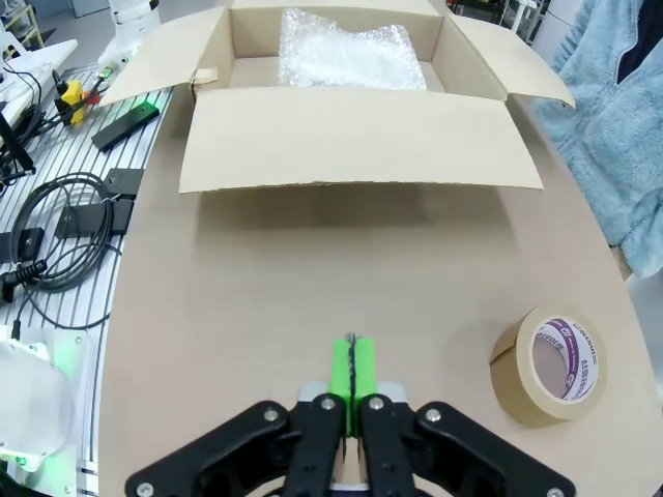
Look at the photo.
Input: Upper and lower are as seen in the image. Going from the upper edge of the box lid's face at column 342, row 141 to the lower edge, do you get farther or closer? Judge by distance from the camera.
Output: Closer
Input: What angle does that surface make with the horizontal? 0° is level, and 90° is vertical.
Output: 6°
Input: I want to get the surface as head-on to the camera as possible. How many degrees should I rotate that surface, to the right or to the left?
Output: Turn it 7° left
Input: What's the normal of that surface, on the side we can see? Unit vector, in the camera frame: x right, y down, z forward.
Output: (0.07, -0.45, -0.89)
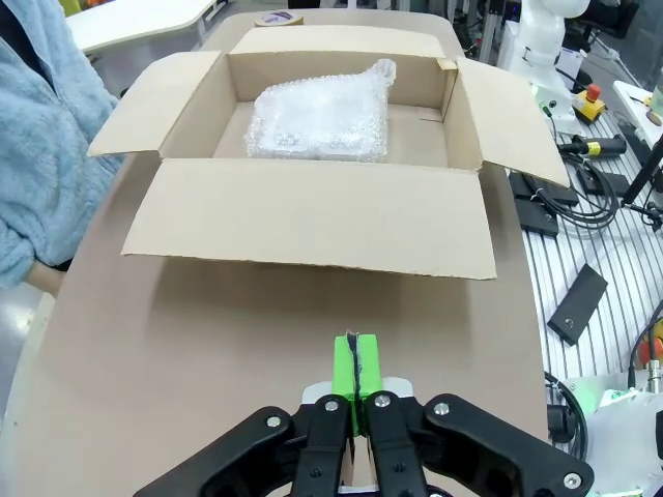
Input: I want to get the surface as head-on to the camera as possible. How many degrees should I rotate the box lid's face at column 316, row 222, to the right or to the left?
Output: Turn it 4° right
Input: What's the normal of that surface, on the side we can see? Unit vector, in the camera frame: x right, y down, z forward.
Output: (-0.03, -0.57, -0.82)
